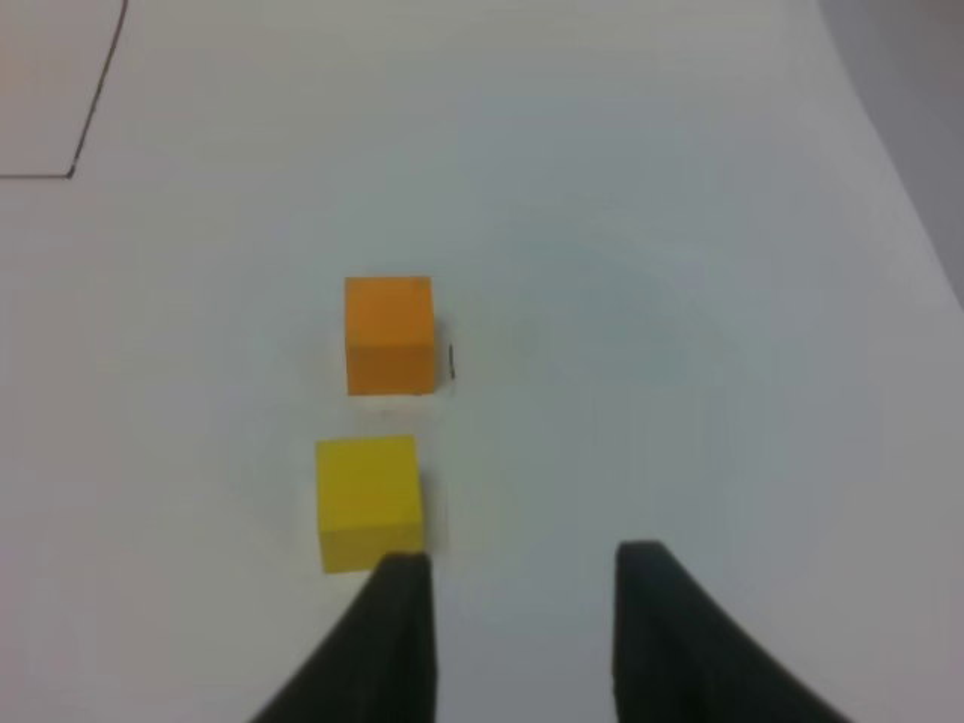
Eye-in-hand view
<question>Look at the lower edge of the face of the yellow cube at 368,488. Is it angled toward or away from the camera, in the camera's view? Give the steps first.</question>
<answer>Normal (right, down, forward): x=0.11, y=-0.57, z=-0.82
Result: Toward</answer>
